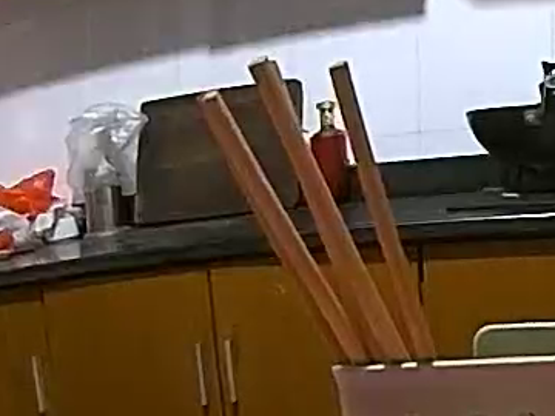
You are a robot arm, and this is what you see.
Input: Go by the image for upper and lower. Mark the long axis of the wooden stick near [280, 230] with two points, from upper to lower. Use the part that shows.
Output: [203, 93] and [362, 364]
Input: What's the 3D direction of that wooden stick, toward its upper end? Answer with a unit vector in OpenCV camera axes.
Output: x=-0.49, y=-0.81, z=-0.31
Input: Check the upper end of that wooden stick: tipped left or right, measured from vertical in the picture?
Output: Left.
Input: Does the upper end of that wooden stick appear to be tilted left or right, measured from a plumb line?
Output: Left.
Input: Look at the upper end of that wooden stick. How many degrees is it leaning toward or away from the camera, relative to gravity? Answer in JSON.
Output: {"direction": "toward", "degrees": 18}
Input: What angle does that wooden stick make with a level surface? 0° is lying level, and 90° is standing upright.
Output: 59 deg.
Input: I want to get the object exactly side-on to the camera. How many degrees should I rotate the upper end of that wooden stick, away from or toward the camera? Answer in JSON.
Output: {"turn": "away", "degrees": 20}
